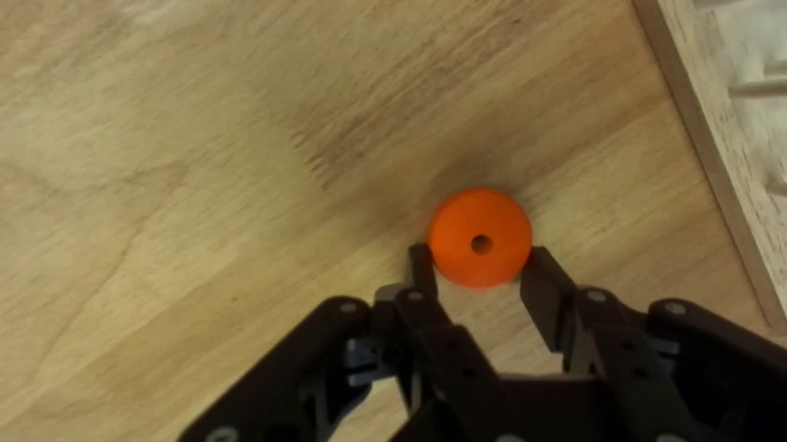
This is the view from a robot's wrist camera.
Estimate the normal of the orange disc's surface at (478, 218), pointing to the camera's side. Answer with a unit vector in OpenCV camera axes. [0.07, 0.14, -0.99]
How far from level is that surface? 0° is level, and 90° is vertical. 5°
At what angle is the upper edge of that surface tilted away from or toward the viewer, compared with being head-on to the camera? Toward by 8°
